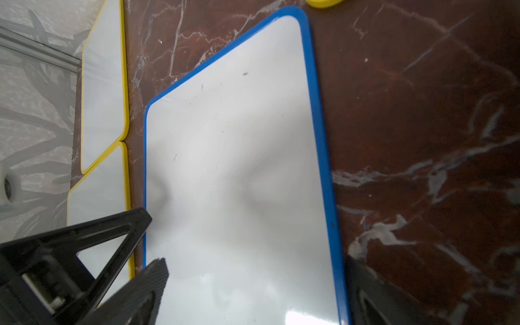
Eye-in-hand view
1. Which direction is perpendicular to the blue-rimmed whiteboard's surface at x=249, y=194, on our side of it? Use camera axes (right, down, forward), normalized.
x=-0.54, y=-0.08, z=-0.84
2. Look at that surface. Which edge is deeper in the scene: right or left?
the left edge
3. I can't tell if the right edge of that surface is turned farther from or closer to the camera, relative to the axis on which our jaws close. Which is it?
closer to the camera
